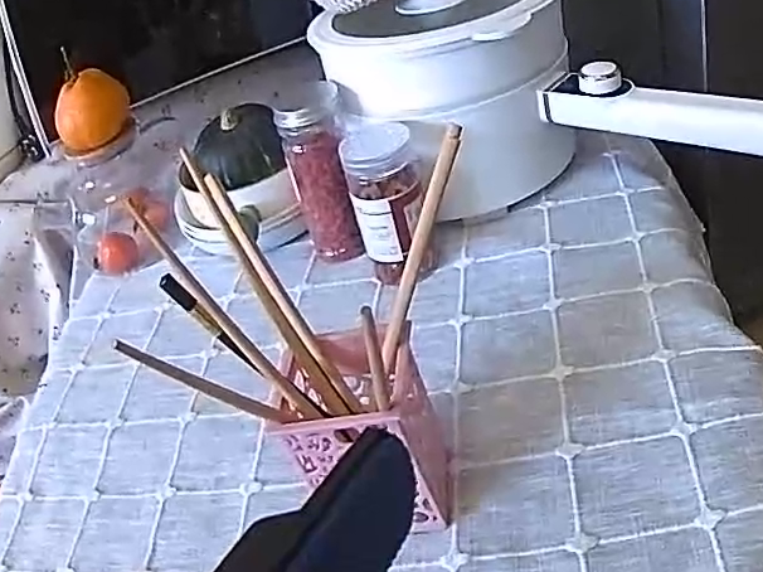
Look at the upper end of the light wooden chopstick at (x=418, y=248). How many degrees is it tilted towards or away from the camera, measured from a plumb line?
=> away by 19°
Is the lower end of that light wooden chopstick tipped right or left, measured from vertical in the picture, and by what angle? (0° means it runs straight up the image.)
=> left by 17°
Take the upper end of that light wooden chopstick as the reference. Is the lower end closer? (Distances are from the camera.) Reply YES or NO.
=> NO
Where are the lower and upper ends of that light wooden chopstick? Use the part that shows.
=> (x=383, y=372) and (x=457, y=125)
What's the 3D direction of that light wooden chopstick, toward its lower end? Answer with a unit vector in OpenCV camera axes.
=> [-0.28, 0.93, 0.23]
